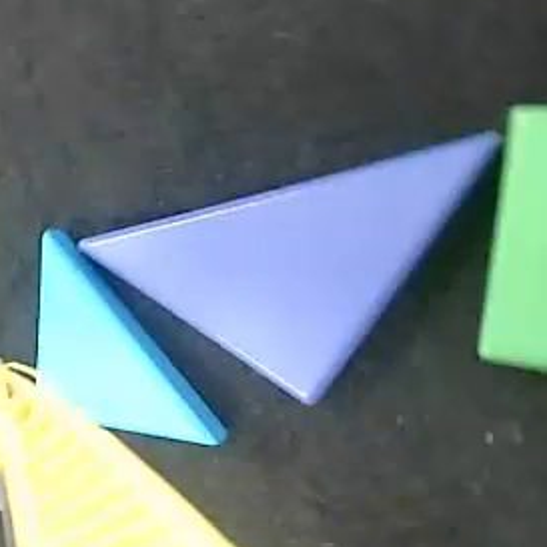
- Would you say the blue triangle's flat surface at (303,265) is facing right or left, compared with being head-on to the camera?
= Left.
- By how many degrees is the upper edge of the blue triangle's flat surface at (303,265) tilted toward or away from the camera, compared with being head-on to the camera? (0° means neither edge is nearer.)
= 3 degrees toward the camera.
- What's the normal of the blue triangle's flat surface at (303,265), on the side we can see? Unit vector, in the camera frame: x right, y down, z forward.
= x=-0.22, y=0.07, z=-0.97
